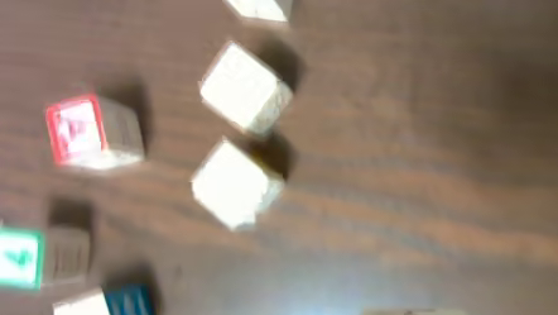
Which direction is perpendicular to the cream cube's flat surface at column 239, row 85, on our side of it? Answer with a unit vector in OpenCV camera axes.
x=-0.36, y=-0.15, z=-0.92
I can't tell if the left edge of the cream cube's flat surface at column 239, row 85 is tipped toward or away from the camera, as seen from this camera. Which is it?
away from the camera
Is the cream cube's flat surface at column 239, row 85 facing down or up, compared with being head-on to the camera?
up
